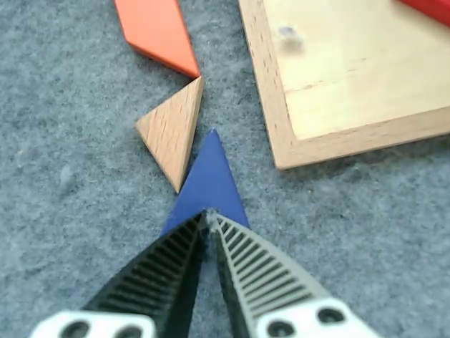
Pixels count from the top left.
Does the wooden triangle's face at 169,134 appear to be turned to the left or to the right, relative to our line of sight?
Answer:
left
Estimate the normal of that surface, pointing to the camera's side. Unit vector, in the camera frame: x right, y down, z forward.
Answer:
x=-0.12, y=-0.06, z=-0.99
